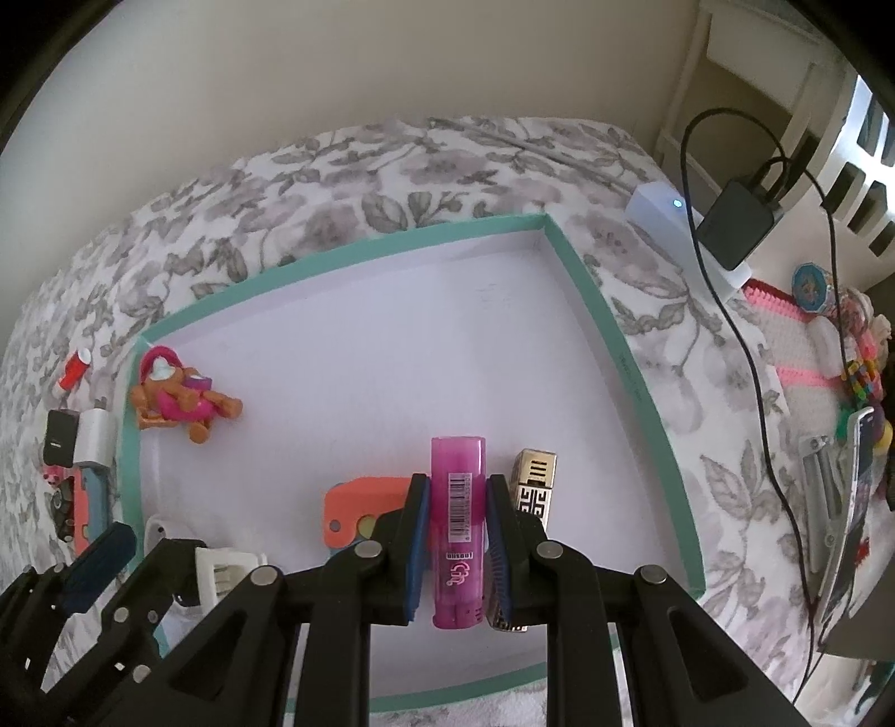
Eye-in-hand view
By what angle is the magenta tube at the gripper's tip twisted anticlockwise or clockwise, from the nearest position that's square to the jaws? 0°
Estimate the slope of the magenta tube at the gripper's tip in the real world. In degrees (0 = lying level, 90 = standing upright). 16°
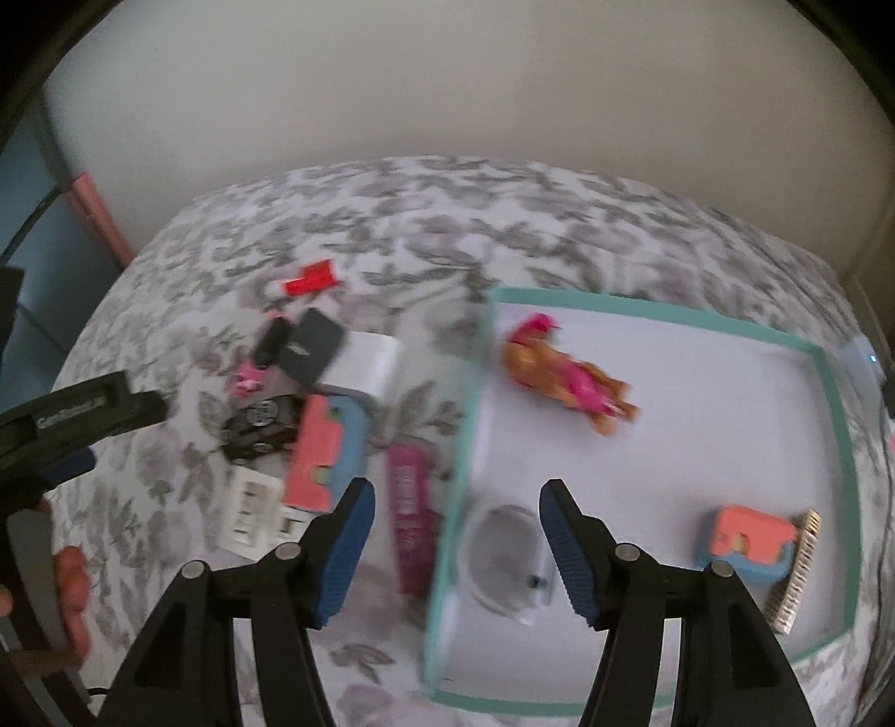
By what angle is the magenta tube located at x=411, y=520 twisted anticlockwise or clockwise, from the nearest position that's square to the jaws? 8° anticlockwise
